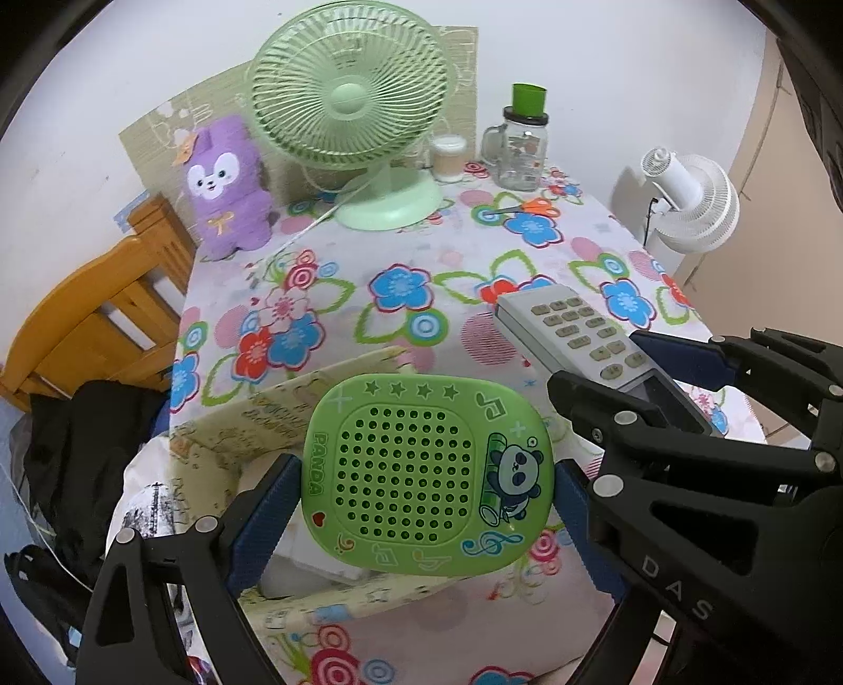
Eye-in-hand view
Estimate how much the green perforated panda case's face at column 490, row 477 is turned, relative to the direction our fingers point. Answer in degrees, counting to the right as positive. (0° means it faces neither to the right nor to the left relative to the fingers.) -2
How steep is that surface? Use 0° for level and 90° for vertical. 10 degrees
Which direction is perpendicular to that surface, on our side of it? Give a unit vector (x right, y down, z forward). (-0.03, -0.39, -0.92)
